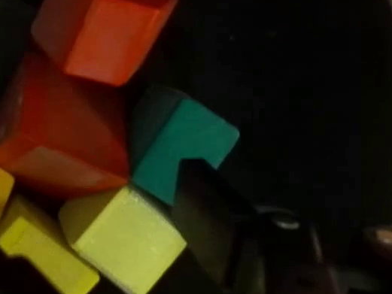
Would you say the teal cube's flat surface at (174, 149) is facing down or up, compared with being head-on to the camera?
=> down
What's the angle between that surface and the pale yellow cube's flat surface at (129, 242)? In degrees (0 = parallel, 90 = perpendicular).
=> 3 deg
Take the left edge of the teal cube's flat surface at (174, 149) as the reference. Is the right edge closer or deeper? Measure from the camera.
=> deeper
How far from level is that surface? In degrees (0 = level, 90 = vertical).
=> 4 deg
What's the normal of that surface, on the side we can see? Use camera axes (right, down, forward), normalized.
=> (0.37, 0.26, -0.89)
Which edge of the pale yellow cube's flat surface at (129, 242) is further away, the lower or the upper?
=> lower
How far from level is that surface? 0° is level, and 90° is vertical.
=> 1 deg
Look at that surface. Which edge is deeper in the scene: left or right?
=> right
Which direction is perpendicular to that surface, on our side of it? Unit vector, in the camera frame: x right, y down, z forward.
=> (0.42, 0.26, -0.87)
